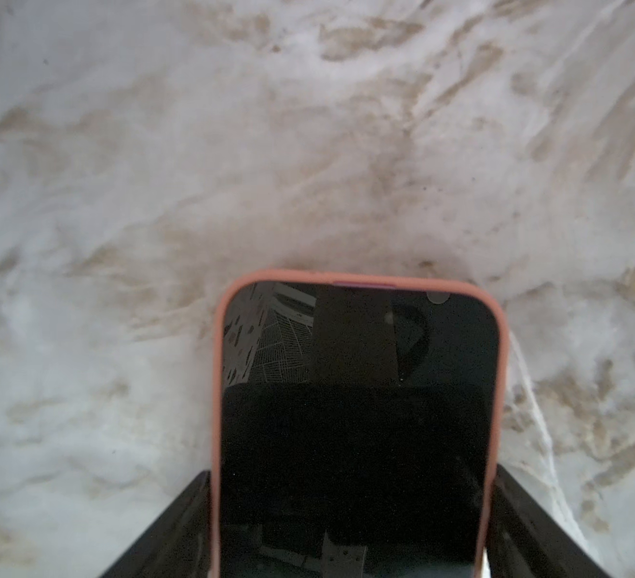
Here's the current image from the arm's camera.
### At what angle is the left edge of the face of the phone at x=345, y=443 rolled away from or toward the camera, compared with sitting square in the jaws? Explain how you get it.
Normal (right, down, forward): [-0.09, 0.00, -1.00]
Line between the fingertips: [1.00, 0.00, -0.07]
Result: Away from the camera by 1°

